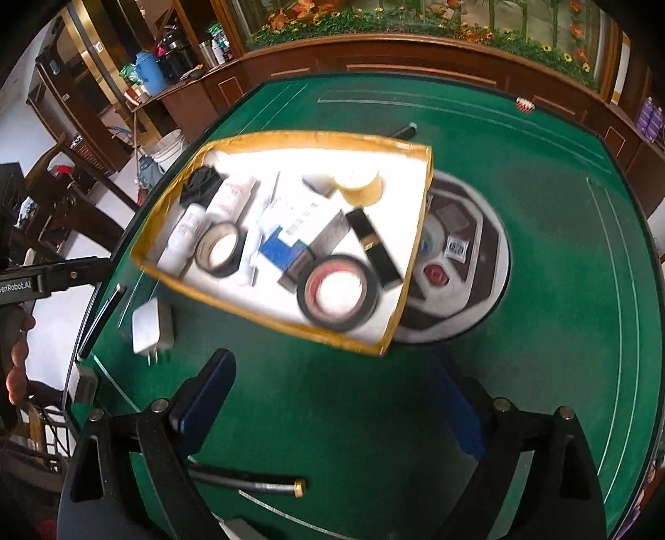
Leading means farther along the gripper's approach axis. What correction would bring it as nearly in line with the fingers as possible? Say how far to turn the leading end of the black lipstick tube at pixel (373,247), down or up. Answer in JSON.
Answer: {"turn": "down", "degrees": 48}
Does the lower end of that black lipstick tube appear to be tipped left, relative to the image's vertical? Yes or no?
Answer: no
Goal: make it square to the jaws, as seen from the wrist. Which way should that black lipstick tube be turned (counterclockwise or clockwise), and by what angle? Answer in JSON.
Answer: {"turn": "clockwise", "degrees": 26}
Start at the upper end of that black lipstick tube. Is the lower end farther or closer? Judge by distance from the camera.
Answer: closer
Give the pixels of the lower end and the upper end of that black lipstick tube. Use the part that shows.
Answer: (394,285) and (352,209)
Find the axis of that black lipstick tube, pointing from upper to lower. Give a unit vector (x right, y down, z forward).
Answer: x=0.35, y=0.82, z=-0.46
